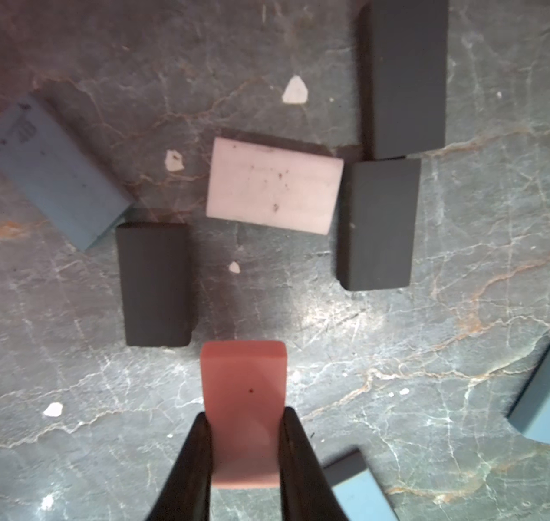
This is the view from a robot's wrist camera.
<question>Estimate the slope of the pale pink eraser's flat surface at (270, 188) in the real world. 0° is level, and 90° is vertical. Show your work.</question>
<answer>Normal (right, down, forward): (0.12, 0.28, -0.95)
Up: (0.13, 0.27, -0.95)
Result: 1 degree</answer>
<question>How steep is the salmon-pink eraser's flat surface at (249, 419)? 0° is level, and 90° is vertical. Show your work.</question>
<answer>Normal (right, down, forward): (0.10, 0.20, -0.98)
Up: (0.13, 0.27, -0.95)
Result: 5 degrees</answer>
